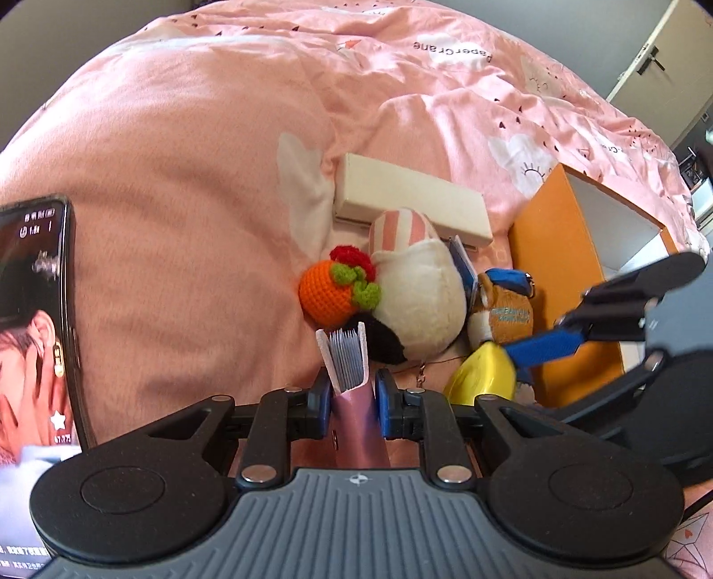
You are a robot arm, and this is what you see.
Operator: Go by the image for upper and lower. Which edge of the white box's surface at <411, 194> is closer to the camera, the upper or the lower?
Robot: Lower.
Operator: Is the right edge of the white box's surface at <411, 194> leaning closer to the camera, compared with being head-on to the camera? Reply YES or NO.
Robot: NO
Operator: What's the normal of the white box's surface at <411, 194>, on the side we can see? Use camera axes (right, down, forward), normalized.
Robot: (0.37, -0.44, -0.82)
